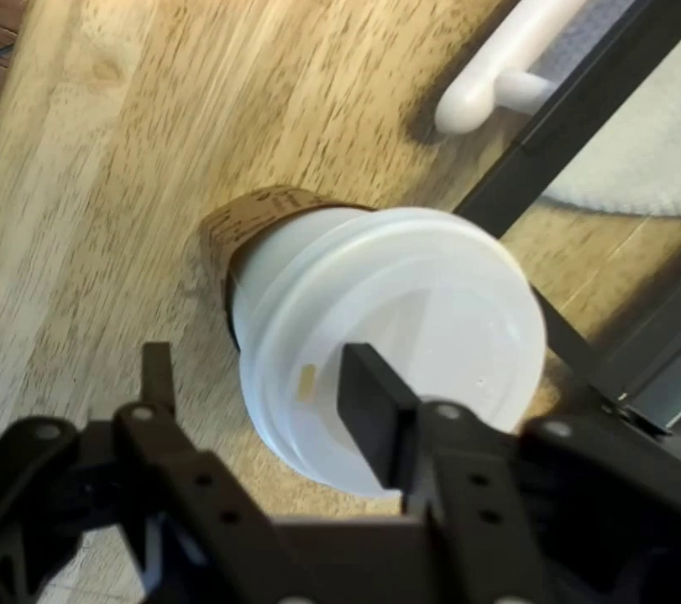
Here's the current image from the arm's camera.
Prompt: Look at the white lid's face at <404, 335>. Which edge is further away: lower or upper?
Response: Lower.

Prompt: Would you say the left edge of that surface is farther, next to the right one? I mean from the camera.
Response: No.

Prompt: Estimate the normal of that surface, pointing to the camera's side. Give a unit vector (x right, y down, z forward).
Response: [0.38, 0.36, -0.85]

